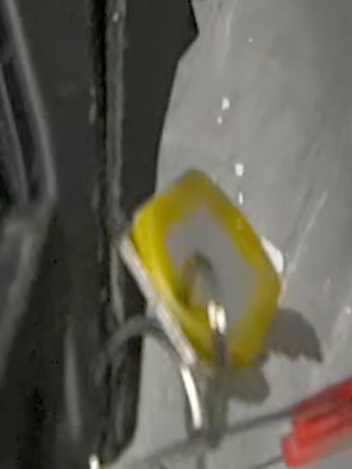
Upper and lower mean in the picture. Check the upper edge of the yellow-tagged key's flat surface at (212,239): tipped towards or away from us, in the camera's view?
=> Away.
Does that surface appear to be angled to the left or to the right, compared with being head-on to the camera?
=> Right.
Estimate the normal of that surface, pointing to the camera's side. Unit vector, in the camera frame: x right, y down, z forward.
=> [0.60, -0.49, -0.64]
